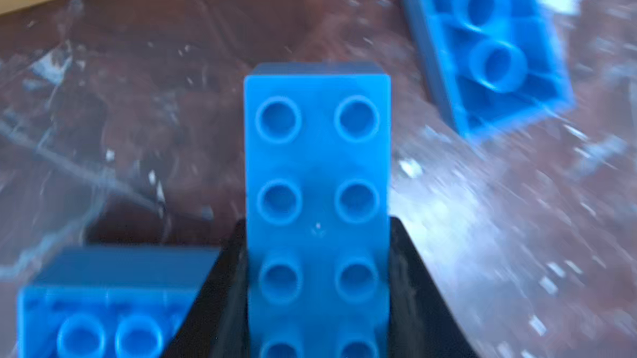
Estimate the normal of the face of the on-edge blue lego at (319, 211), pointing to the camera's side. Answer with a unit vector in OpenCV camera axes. x=0.01, y=0.38, z=-0.92
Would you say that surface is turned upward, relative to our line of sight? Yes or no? no
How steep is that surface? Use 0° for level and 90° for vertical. 2 degrees
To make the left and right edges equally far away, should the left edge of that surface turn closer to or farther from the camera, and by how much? 0 degrees
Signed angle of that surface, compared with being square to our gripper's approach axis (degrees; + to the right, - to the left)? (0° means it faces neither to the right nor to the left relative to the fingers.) 0
